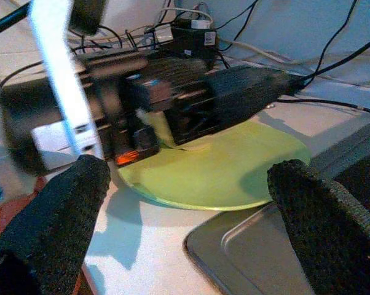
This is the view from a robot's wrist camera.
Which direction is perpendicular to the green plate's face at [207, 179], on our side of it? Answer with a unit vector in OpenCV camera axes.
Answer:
[0.05, -0.87, -0.49]
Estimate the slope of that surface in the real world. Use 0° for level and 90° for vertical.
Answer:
4°.
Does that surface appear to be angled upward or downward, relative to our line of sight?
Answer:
Upward.
